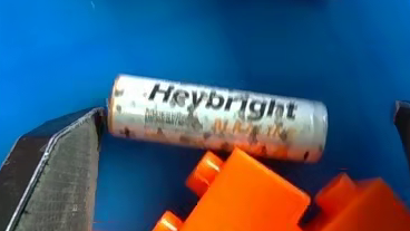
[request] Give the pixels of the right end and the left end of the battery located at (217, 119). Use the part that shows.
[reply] (326, 134) and (108, 103)
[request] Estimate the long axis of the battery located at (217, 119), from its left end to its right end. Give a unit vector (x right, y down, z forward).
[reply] [0.99, 0.14, 0.01]
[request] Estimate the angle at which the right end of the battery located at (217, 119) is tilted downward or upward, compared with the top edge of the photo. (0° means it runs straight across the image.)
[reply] 8 degrees down
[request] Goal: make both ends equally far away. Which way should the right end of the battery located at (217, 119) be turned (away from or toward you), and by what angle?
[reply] turn it 2 degrees toward me
